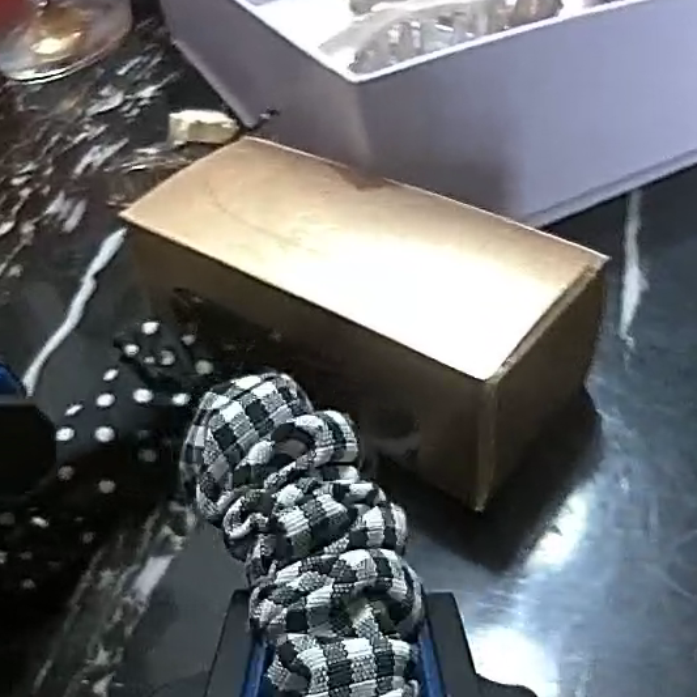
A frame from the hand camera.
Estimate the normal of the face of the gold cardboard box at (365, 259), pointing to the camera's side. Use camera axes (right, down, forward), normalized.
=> (-0.14, -0.69, -0.71)
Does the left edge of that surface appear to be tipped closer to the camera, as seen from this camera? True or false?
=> false
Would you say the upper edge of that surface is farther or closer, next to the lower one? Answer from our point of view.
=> farther
